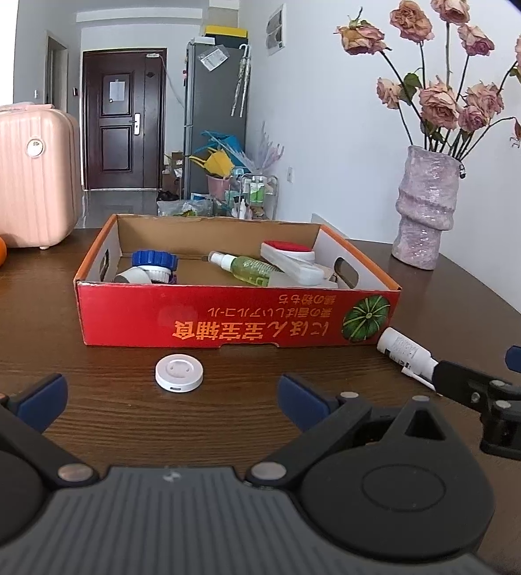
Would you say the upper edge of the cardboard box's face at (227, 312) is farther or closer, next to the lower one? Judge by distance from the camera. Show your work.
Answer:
Normal (right, down, forward): (0.23, 0.52, -0.83)
Result: Closer
